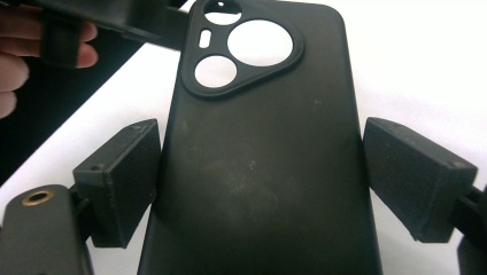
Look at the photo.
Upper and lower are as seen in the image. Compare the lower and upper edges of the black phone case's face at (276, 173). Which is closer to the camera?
the lower edge
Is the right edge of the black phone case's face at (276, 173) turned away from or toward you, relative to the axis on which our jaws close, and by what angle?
0 degrees
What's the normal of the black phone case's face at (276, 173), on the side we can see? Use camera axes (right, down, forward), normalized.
(0.01, -0.43, -0.90)
